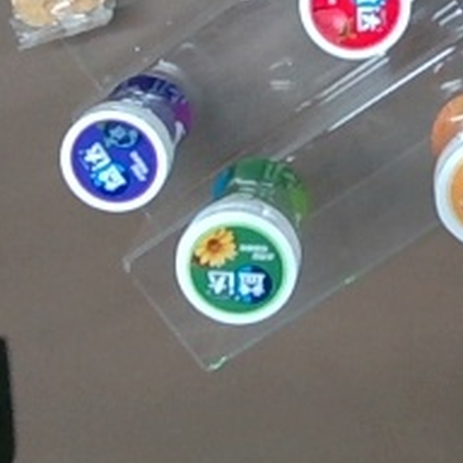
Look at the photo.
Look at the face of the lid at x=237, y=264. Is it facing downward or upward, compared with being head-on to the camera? down
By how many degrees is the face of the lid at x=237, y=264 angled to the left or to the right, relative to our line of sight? 13 deg left
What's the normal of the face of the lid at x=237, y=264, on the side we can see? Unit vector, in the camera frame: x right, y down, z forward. x=-0.22, y=0.35, z=-0.91
